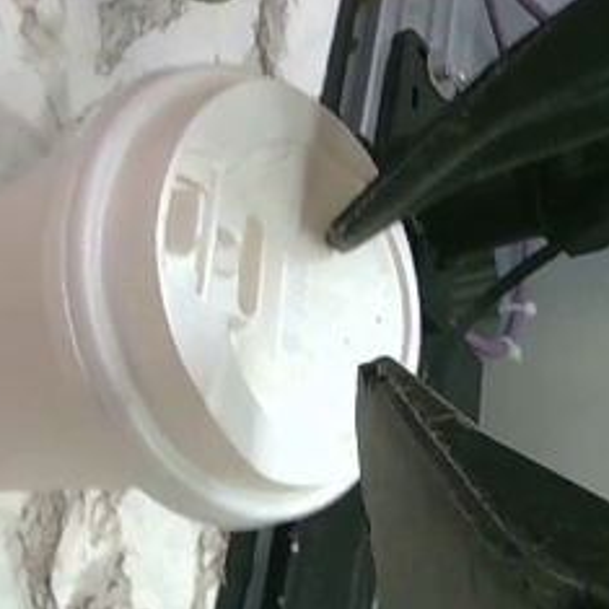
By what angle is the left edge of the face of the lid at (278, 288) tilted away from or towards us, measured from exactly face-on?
50° towards
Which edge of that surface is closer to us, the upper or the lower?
lower
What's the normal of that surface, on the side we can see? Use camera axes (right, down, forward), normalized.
(0.77, -0.18, -0.61)
